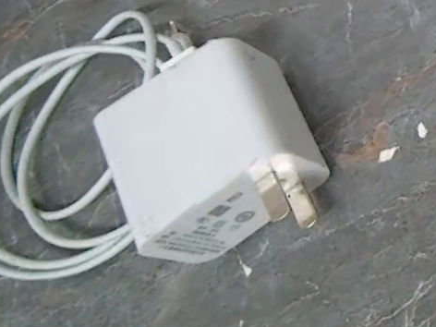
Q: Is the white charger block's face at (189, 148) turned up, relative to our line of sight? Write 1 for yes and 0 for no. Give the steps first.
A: Normal (right, down, forward): (-0.67, -0.29, -0.69)
Result: 1
